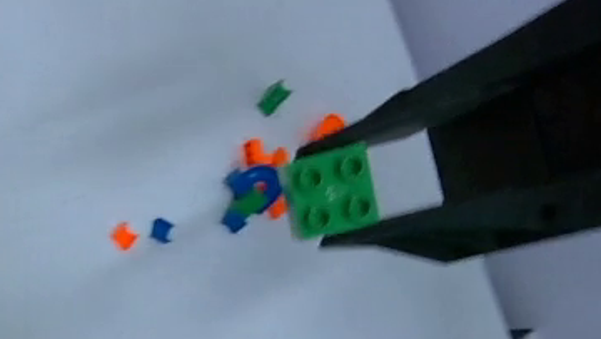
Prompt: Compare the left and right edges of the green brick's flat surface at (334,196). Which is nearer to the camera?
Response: The left edge.

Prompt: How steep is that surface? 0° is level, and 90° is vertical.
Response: 43 degrees.

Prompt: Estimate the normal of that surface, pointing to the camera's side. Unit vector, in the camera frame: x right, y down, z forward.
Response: (0.19, -0.05, -0.98)

